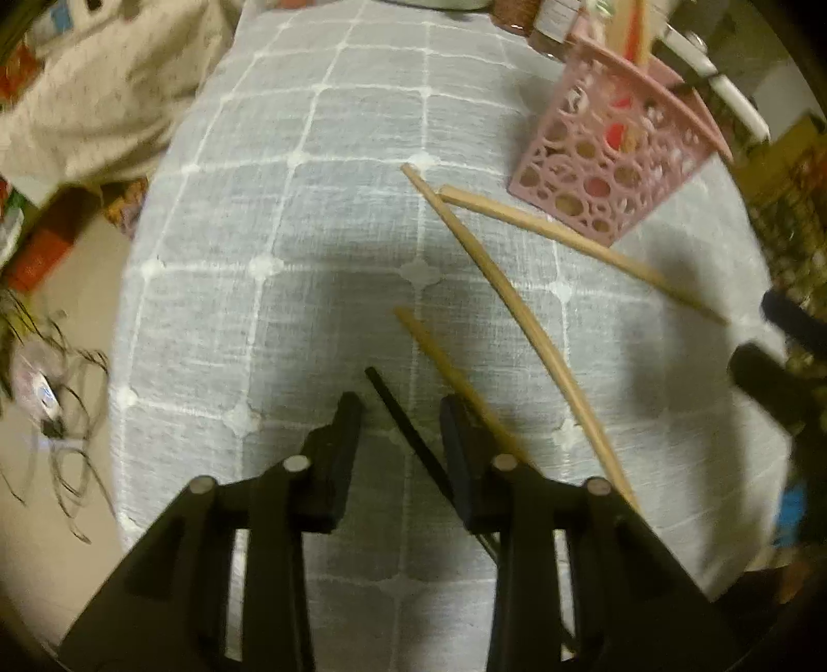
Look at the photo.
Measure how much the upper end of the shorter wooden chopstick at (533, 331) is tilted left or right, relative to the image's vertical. left by 33°
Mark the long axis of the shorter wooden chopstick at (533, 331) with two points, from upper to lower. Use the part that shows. (403, 164) and (633, 513)
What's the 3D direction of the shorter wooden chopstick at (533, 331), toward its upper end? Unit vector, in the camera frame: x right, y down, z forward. [-0.55, -0.83, 0.15]
